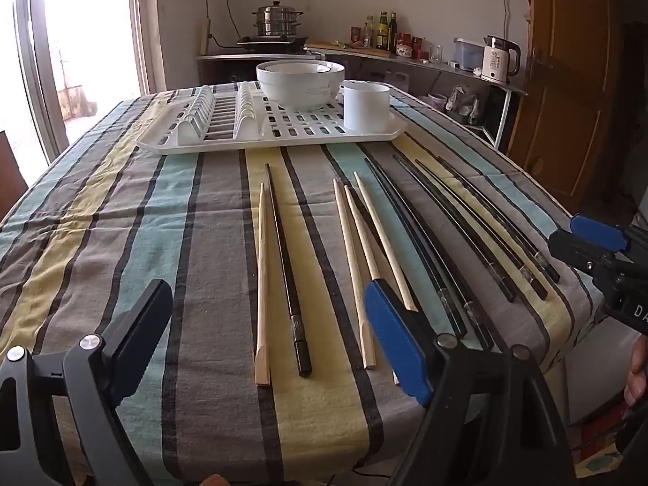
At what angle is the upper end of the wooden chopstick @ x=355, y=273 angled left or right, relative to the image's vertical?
11° left
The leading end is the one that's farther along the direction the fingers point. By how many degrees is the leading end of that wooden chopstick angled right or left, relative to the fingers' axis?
4° right
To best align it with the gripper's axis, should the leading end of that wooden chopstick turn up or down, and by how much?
Turn it 21° down
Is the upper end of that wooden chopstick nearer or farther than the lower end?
Farther
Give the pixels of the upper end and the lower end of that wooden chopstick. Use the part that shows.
x=334, y=179 and x=369, y=368
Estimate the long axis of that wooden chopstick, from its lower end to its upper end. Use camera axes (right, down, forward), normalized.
[-0.08, -0.69, 0.72]
